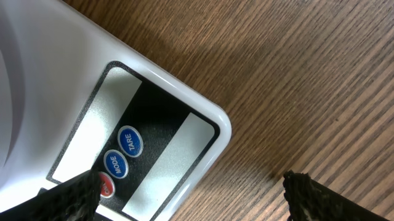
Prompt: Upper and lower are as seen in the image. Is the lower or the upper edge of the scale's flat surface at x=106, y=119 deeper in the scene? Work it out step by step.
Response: Normal (right, down, forward): x=-0.01, y=0.25, z=-0.97
Result: the lower edge

